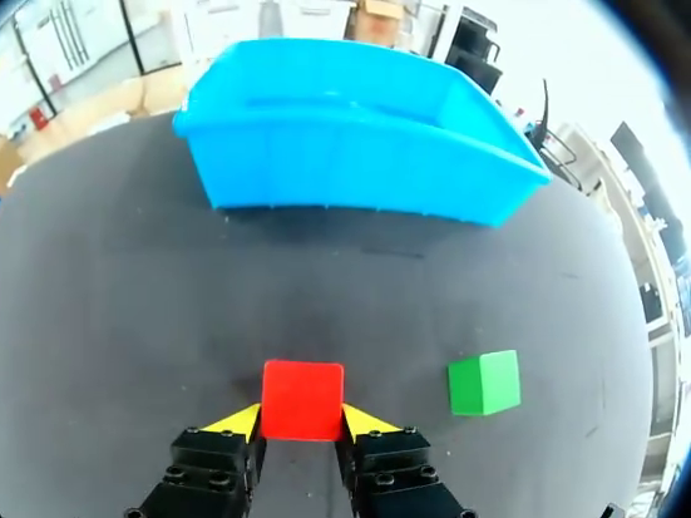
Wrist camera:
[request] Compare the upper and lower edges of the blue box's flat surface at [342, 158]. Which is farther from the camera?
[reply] The lower edge
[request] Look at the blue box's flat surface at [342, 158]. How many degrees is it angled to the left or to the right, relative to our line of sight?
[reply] 7° to the right
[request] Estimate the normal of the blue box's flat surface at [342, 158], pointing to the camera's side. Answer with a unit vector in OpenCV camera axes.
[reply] [0.07, 0.89, -0.44]
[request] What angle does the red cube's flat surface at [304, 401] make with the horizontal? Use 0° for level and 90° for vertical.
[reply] 9°
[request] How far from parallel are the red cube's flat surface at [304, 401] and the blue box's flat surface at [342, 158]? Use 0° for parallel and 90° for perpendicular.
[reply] 84°
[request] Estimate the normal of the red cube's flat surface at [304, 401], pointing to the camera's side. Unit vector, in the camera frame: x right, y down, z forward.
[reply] [0.15, -0.34, -0.93]
